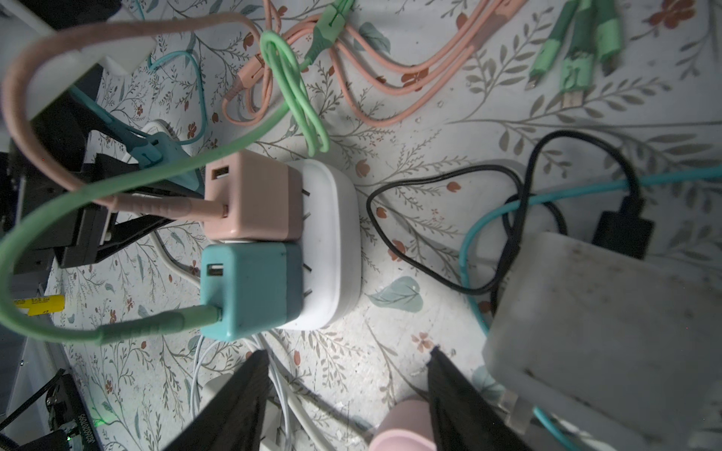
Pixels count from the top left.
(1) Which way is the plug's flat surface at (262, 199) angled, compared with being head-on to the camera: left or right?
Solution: Right.
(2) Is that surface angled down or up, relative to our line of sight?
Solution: Up.
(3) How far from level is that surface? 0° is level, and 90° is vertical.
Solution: 88 deg.
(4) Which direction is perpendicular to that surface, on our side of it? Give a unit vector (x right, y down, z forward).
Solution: [0.89, -0.07, -0.45]
